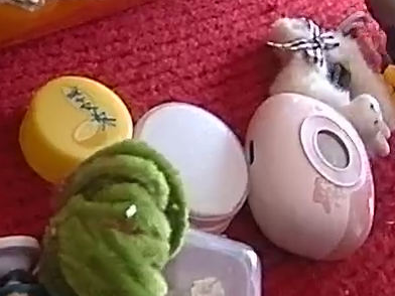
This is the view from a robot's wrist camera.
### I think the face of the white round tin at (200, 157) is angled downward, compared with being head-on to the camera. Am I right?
nope

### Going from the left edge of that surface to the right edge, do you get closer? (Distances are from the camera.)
nope

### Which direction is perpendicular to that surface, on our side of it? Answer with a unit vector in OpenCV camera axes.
x=0.47, y=-0.56, z=-0.68

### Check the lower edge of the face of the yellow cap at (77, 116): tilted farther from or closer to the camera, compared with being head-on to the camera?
closer to the camera

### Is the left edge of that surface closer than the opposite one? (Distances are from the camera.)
yep

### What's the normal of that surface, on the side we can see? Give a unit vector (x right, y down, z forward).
x=0.44, y=-0.57, z=-0.69

